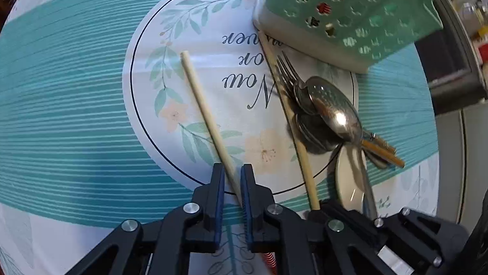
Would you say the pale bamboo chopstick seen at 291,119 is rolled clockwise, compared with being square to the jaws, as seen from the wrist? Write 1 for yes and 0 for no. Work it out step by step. Ends: upper 258,30; lower 315,210
Axis, lower to upper (right, down, forward): [-0.28, -0.96, 0.04]
Fingers: [-0.09, -0.34, 0.94]
Result: 0
